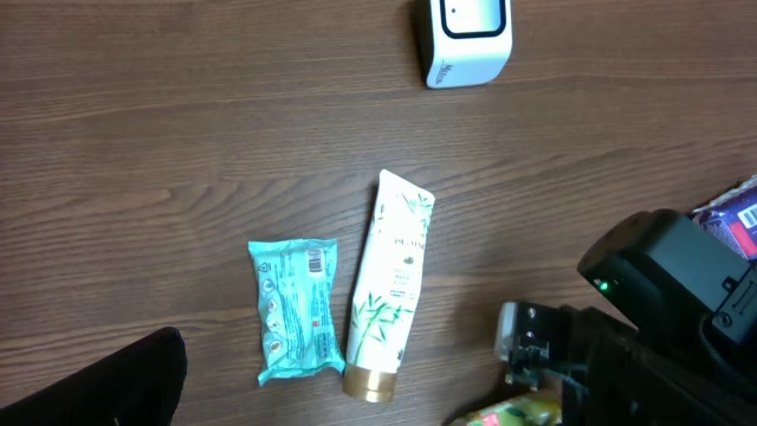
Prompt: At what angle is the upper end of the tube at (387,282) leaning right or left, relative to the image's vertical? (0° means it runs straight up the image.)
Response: right by 11 degrees

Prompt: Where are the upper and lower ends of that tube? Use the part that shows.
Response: (408,174) and (365,400)

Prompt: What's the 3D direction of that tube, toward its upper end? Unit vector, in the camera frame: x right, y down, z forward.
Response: [0.19, -0.95, 0.25]

